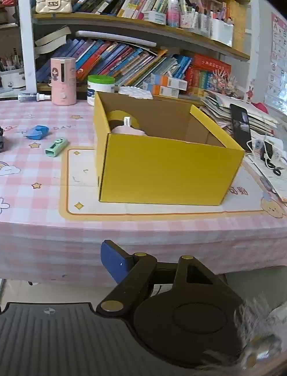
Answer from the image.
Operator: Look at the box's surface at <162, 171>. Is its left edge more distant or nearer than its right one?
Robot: nearer
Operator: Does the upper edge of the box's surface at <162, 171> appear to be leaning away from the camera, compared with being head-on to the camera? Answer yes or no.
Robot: no
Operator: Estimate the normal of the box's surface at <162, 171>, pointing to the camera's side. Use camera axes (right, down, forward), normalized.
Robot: x=0.21, y=0.64, z=-0.73
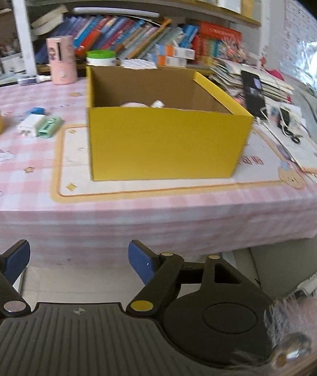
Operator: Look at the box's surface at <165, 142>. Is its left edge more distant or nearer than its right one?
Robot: nearer
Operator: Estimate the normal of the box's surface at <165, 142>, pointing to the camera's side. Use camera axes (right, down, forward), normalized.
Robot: x=0.22, y=0.72, z=-0.66
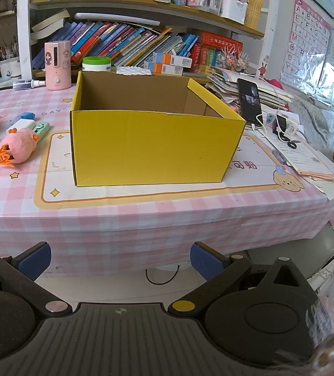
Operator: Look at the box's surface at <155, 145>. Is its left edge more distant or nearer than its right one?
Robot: nearer
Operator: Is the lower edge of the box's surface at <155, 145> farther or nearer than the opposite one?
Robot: farther
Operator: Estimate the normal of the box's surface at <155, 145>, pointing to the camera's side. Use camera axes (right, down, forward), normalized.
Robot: x=0.27, y=0.69, z=-0.67
